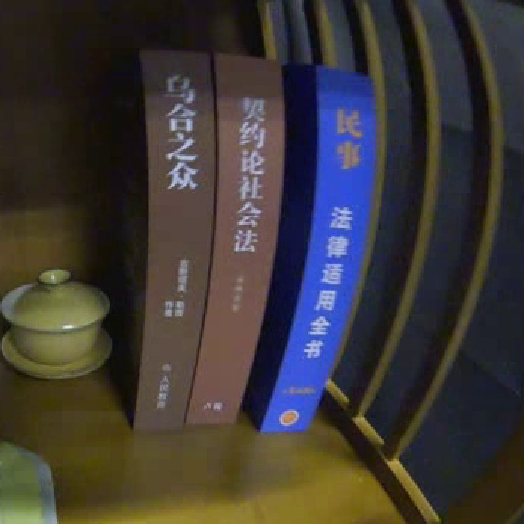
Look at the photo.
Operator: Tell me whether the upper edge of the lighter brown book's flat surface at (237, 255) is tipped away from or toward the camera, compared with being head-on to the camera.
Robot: Toward the camera
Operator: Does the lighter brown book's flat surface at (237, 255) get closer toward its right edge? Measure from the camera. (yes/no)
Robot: No
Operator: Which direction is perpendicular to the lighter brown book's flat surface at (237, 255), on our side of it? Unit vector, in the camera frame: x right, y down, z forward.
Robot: x=0.38, y=0.36, z=-0.85
